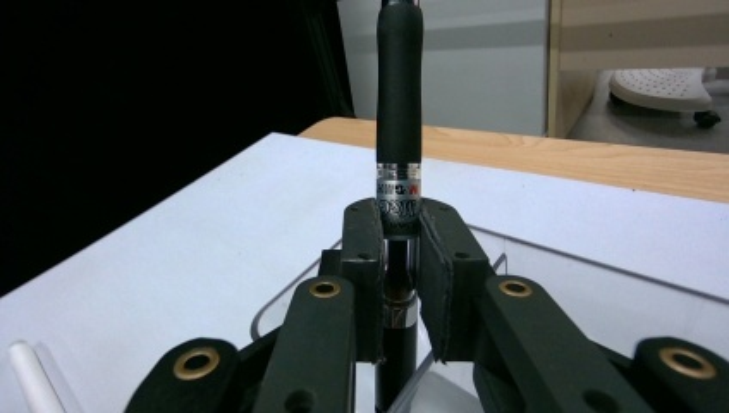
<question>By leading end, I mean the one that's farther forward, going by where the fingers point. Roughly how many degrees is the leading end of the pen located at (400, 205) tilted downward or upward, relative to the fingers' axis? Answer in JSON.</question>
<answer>{"direction": "up", "degrees": 72}</answer>
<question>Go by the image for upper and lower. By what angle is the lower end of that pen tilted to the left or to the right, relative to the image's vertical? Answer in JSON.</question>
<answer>{"direction": "none", "degrees": 0}</answer>
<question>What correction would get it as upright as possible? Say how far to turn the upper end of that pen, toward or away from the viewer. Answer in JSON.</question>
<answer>{"turn": "toward", "degrees": 35}</answer>
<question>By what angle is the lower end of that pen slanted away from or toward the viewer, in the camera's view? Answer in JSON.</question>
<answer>{"direction": "none", "degrees": 0}</answer>
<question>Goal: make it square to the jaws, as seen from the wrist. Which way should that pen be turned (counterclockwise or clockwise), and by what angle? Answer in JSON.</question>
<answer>{"turn": "none", "degrees": 0}</answer>
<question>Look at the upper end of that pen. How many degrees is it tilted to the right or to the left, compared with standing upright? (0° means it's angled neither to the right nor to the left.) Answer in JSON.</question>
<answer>{"direction": "right", "degrees": 15}</answer>
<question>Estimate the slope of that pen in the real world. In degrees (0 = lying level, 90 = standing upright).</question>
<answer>53 degrees</answer>
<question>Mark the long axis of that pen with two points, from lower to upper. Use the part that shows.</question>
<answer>(400, 411) and (399, 0)</answer>
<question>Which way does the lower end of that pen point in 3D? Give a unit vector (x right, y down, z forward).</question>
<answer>[0.00, 1.00, 0.00]</answer>
